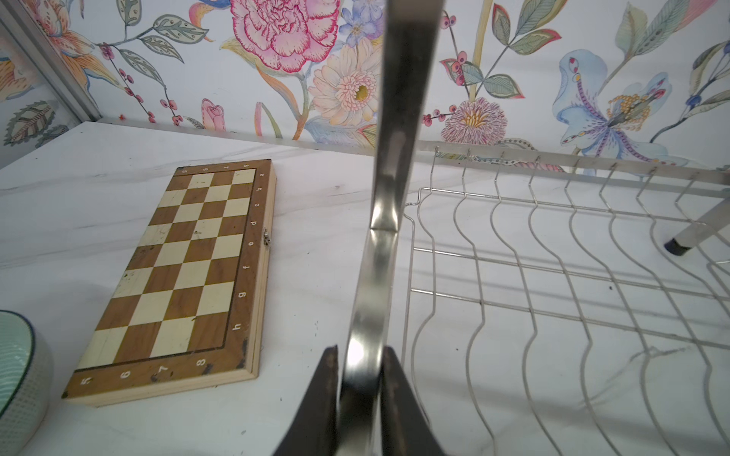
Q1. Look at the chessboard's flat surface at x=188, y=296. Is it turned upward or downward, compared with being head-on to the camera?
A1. Up

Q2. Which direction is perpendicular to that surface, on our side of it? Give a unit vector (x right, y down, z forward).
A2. x=0.01, y=-0.65, z=-0.76

